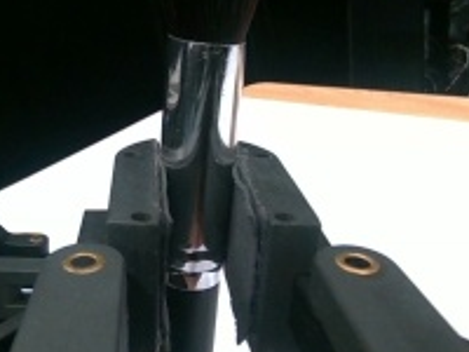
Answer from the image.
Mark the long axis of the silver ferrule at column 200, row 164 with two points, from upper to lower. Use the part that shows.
column 200, row 38 and column 200, row 289

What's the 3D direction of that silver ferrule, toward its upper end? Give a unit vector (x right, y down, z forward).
[0.02, -0.94, -0.35]

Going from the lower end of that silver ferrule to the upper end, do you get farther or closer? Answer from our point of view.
closer

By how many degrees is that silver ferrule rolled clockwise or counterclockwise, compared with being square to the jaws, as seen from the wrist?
counterclockwise by 2 degrees

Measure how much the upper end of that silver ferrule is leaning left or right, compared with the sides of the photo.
0 degrees

